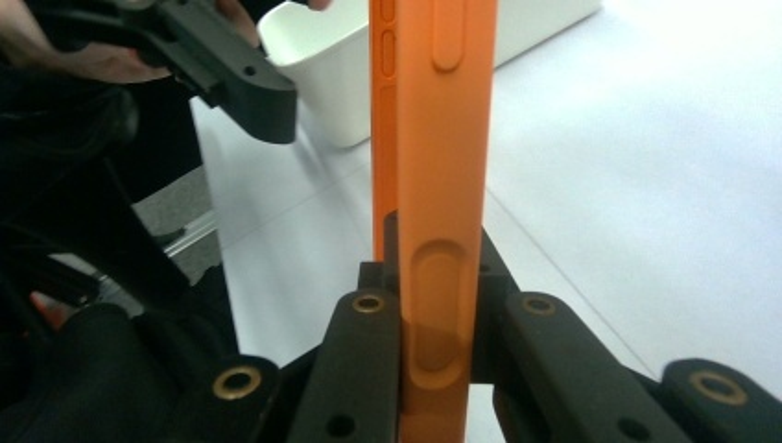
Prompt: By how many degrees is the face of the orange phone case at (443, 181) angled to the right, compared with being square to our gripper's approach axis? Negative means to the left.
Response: 0

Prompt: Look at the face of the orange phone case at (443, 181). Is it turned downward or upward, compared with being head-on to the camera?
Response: Downward

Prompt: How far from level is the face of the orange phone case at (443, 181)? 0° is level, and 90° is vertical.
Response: 58°

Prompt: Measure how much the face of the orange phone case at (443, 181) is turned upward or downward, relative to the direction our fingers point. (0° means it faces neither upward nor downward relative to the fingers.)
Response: 3° downward

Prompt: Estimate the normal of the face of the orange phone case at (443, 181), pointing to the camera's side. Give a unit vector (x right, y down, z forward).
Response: [0.01, 0.36, -0.93]

